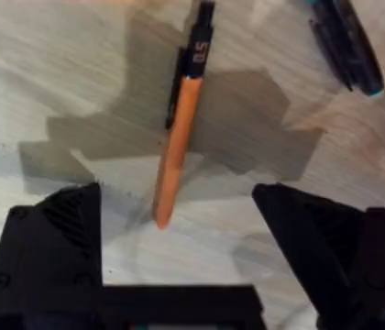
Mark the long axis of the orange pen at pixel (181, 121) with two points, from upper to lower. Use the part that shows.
(205, 1) and (159, 228)
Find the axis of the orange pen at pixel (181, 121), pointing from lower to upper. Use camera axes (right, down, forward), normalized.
x=0.19, y=-0.78, z=-0.60
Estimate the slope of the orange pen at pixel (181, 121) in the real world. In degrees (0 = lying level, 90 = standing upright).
1 degree.
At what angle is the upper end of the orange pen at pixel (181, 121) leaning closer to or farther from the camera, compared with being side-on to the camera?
34 degrees closer.
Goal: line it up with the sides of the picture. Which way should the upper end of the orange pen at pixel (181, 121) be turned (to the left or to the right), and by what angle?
Turn it 12 degrees left.
